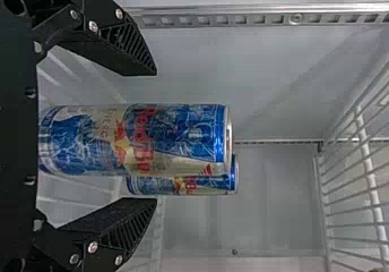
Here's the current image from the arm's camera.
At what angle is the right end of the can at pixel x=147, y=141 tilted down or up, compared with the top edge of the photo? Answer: 0°
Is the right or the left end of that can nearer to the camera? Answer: The right end
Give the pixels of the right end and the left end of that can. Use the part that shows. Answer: x=232, y=140 and x=38, y=142
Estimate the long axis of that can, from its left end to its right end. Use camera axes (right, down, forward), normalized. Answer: [0.98, -0.01, -0.21]
